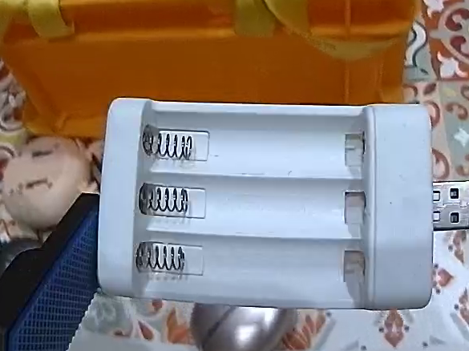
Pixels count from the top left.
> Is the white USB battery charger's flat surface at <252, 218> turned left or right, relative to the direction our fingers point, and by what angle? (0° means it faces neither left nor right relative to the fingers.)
1 deg right
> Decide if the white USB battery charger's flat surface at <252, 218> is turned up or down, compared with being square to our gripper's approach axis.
up
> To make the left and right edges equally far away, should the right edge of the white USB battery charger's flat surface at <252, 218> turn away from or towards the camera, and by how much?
turn it 4 deg away from the camera
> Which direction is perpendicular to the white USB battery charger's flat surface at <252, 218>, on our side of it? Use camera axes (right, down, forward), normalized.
(-0.10, -0.15, -0.98)
